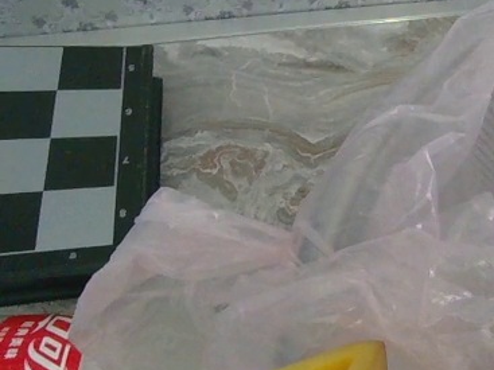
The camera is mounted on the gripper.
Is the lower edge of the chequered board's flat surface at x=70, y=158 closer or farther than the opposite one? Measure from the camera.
closer
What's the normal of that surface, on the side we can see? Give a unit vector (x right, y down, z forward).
[-0.06, -0.47, -0.88]
